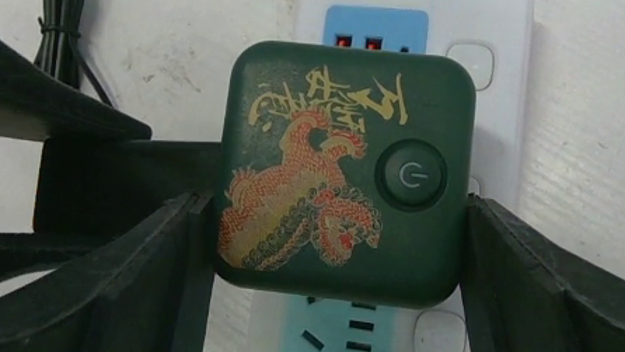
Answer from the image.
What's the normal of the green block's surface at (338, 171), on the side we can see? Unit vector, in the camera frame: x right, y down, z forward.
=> x=-0.13, y=-0.08, z=-0.99
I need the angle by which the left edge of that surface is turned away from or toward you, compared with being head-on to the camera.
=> away by 5°
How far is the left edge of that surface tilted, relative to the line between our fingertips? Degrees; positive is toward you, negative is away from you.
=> -4
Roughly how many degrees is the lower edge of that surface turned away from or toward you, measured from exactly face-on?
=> toward by 5°
